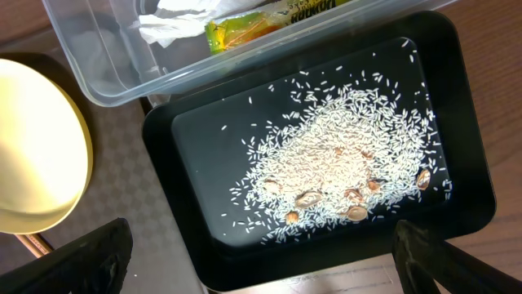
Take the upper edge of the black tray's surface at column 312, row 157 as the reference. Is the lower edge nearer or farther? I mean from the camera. farther
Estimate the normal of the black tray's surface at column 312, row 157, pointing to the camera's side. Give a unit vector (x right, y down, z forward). [-0.10, 0.16, -0.98]
